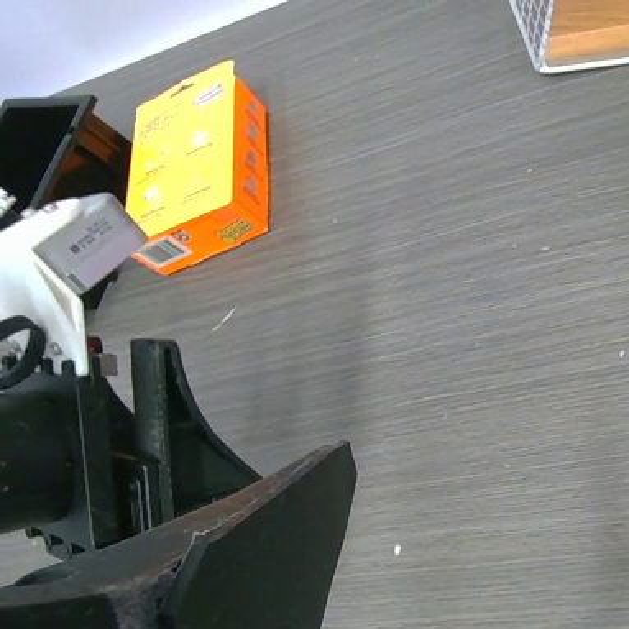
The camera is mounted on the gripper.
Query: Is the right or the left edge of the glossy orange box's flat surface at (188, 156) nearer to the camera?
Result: Right.
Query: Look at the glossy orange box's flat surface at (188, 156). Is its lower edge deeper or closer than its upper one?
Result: Closer.
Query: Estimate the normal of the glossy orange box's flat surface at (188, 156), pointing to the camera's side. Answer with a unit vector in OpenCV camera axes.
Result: [-0.58, -0.42, -0.70]
